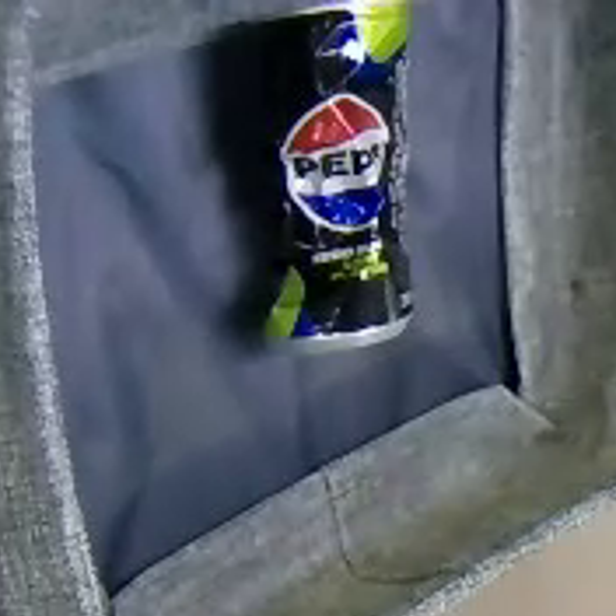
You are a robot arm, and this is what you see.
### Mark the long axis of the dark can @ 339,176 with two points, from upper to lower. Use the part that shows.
341,6 and 348,347

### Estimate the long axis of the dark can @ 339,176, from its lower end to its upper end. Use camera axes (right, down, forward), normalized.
x=-0.13, y=-0.96, z=-0.23

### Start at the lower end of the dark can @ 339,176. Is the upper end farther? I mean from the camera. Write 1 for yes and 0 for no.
0

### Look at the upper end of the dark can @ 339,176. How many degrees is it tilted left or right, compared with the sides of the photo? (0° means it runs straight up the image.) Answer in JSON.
{"direction": "left", "degrees": 1}

